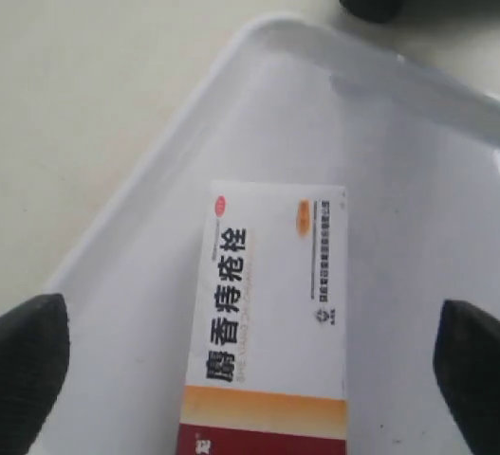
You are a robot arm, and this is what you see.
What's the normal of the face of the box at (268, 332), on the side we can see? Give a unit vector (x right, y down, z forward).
[-0.04, -0.35, -0.94]
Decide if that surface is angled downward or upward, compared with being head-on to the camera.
Upward.
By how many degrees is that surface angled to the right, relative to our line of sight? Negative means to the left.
0
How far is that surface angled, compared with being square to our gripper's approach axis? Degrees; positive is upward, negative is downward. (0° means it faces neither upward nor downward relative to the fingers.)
44
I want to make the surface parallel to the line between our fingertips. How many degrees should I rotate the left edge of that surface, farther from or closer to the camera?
Turn it 2 deg closer to the camera.
